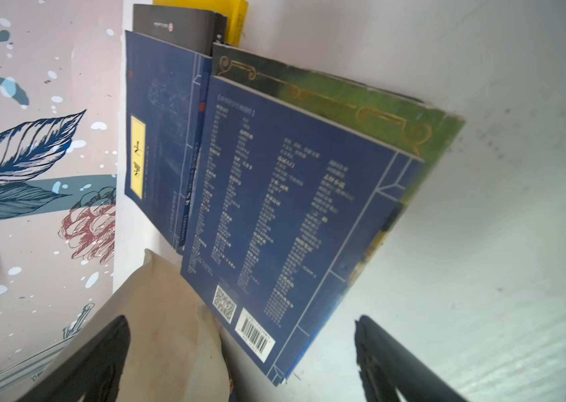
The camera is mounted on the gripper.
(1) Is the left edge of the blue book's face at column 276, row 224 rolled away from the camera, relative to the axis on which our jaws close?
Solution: Yep.
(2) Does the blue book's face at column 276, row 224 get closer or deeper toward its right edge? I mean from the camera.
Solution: Closer.
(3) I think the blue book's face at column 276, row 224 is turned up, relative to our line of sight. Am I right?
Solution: Nope.
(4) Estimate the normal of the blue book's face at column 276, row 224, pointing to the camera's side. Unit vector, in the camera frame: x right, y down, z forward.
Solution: [-0.51, 0.23, -0.83]
